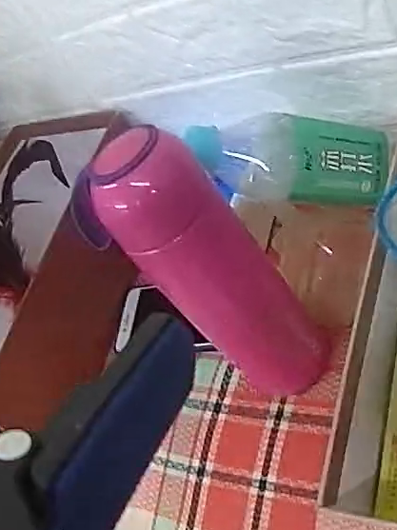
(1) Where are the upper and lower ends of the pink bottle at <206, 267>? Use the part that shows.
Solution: <114, 138> and <307, 389>
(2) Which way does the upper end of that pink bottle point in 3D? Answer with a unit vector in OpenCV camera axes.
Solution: (-0.51, -0.65, -0.55)
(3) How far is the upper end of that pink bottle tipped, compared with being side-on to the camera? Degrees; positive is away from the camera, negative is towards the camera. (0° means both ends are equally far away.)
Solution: -37
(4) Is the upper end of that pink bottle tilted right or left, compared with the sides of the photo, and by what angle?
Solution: 38° left
